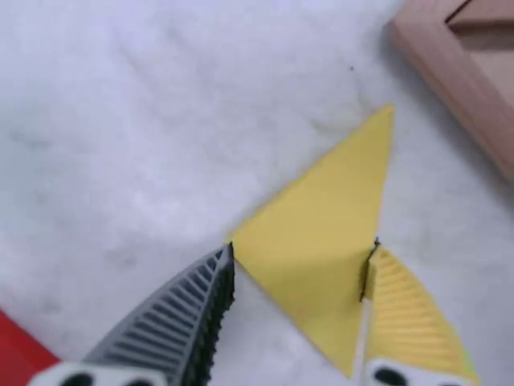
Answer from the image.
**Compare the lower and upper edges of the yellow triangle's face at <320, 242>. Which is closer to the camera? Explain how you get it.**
Normal (right, down, forward): (-0.09, 0.27, -0.96)
Result: The upper edge

